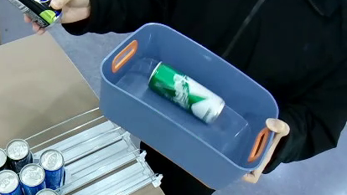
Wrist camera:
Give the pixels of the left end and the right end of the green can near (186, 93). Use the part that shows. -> (152, 72) and (219, 115)
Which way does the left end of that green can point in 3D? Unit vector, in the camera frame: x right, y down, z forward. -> (-0.84, -0.53, 0.11)
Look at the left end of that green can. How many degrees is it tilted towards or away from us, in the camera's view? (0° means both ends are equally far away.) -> 4° away from us.
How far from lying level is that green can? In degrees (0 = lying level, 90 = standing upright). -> 0°.
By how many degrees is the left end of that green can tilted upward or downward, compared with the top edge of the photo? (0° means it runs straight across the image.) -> 33° upward.
